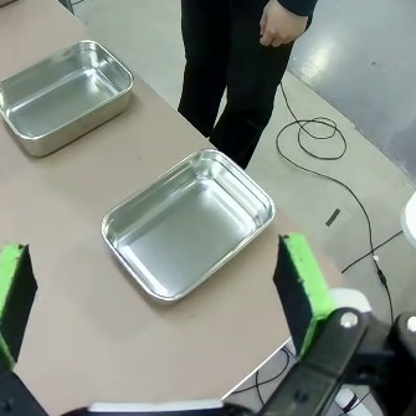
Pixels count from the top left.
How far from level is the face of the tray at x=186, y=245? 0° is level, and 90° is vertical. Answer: 1°
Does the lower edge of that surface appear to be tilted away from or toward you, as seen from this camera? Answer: Toward
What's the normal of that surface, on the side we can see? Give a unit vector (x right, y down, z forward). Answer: [0.15, -0.46, -0.87]
